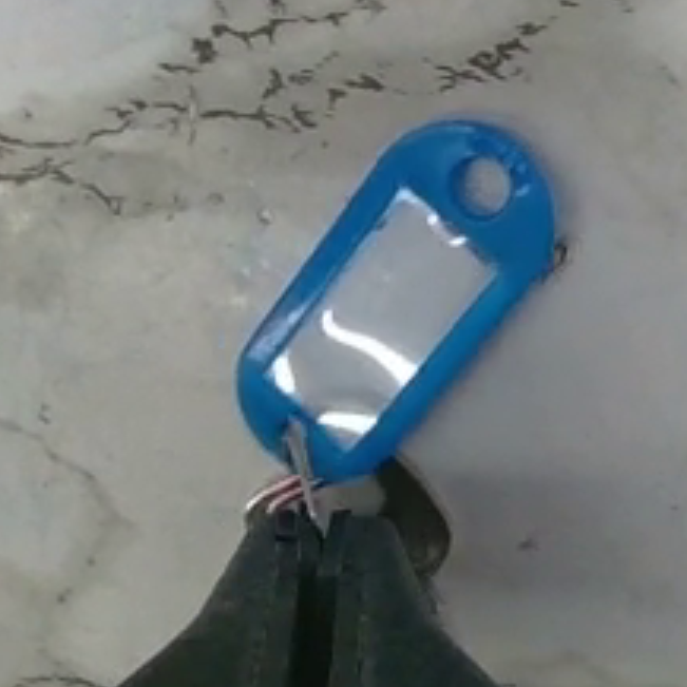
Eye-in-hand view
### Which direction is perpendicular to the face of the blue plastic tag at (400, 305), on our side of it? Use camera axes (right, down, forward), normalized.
x=-0.25, y=0.28, z=-0.93

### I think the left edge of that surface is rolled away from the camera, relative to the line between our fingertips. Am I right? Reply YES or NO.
YES

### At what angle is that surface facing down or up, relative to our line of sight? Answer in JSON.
{"direction": "down", "degrees": 15}

